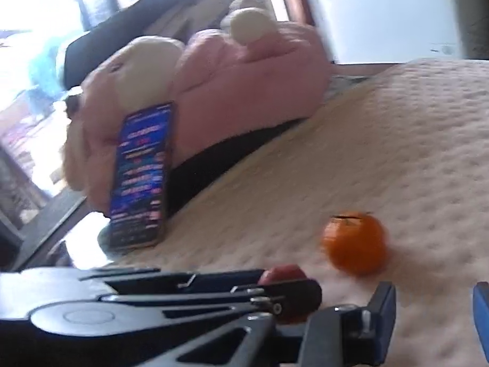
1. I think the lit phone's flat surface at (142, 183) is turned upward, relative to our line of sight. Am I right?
Yep
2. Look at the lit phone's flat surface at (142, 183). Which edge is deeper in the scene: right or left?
Left
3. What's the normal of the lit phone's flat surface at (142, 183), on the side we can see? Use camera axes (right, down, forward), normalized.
(-0.40, -0.40, -0.83)
